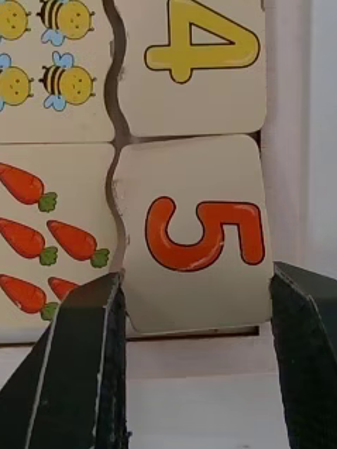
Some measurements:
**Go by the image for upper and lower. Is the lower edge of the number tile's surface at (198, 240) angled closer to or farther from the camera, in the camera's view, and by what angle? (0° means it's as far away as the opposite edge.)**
closer by 7°

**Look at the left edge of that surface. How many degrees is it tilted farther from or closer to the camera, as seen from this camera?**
0°

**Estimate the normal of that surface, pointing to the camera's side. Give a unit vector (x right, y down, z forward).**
x=-0.06, y=-0.15, z=-0.99

